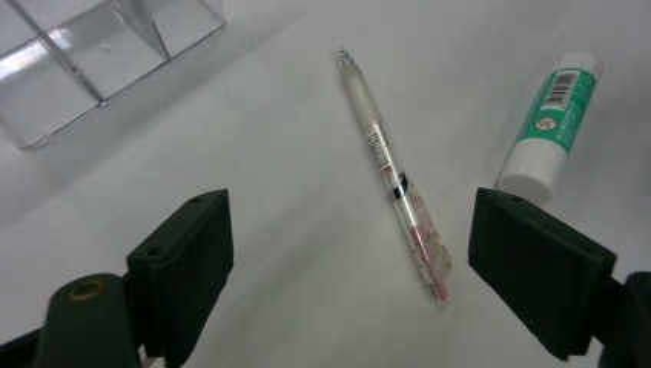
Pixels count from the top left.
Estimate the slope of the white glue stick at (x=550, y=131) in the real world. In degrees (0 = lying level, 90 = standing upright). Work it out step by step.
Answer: Ends: upper (x=583, y=53); lower (x=521, y=199)
Axis, lower to upper (right, down, forward): (0.54, -0.78, 0.33)
Up: (0.12, -0.34, -0.93)
Result: 1°
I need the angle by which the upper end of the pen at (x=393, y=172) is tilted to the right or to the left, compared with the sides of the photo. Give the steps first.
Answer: Ends: upper (x=336, y=50); lower (x=450, y=299)
Result: left by 25°
